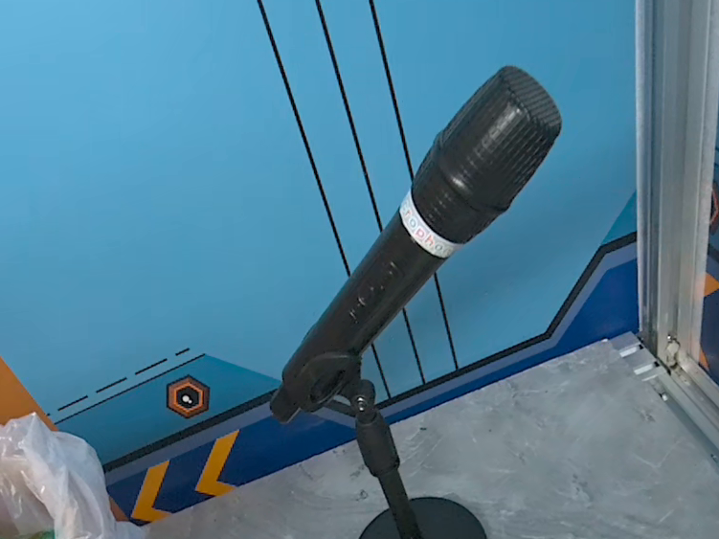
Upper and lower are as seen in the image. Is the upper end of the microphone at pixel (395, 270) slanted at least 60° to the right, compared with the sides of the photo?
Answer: No.
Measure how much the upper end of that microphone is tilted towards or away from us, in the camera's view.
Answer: 33° towards.
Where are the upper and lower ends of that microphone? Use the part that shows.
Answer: (539, 85) and (279, 420)
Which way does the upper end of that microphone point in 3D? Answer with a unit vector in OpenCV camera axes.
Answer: x=0.53, y=-0.66, z=-0.54
